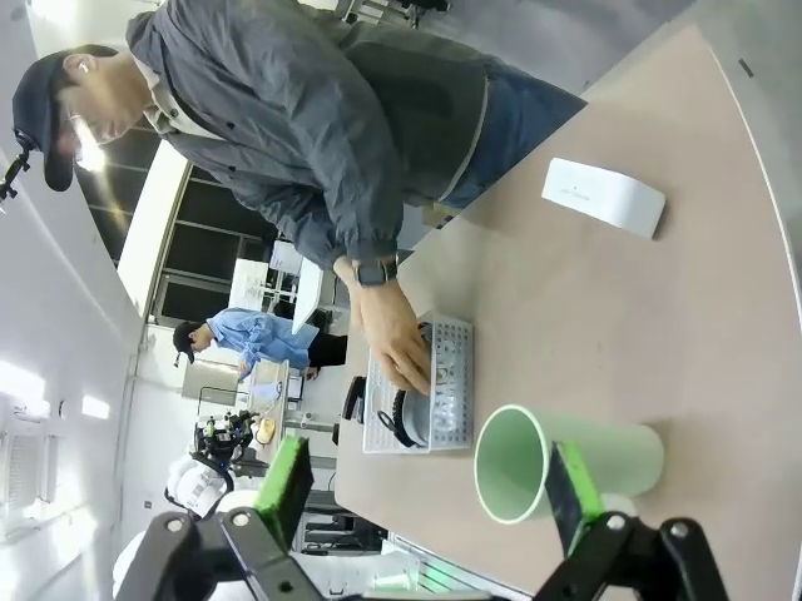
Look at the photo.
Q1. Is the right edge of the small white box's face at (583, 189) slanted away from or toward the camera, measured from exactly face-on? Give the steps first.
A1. Normal (right, down, forward): x=-0.92, y=-0.17, z=-0.34
Result: Toward

